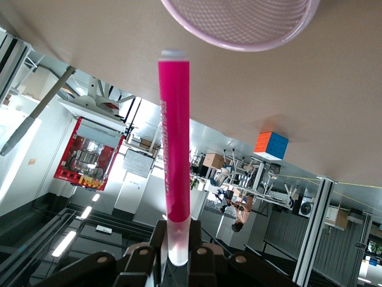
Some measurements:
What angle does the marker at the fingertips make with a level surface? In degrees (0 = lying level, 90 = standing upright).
52 deg
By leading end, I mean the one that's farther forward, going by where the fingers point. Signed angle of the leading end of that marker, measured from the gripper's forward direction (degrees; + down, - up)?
70
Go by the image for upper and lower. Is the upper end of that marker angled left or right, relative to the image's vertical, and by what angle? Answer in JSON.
{"direction": "left", "degrees": 1}
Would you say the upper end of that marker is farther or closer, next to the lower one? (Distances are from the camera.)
closer
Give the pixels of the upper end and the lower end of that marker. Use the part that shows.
(173, 51) and (179, 265)
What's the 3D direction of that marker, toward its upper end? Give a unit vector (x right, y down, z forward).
x=0.00, y=-0.91, z=-0.42
